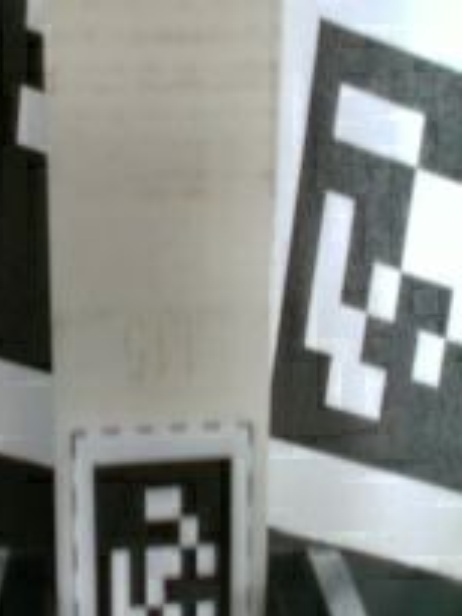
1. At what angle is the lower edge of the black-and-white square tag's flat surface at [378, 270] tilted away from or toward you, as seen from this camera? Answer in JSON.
{"direction": "away", "degrees": 8}
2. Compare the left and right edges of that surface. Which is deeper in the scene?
The right edge.
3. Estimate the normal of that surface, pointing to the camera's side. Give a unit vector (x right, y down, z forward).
x=0.28, y=0.15, z=-0.95
